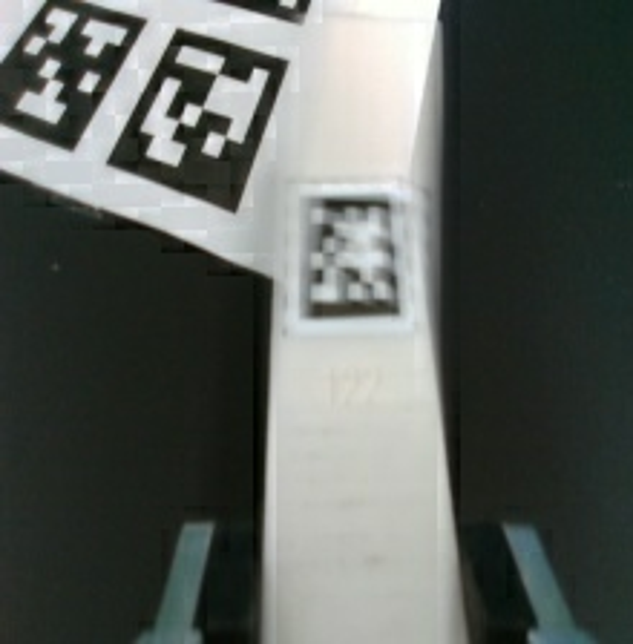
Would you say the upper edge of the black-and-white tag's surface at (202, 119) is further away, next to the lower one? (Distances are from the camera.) yes
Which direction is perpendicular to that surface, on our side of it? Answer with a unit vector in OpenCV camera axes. (-0.04, -0.63, -0.78)
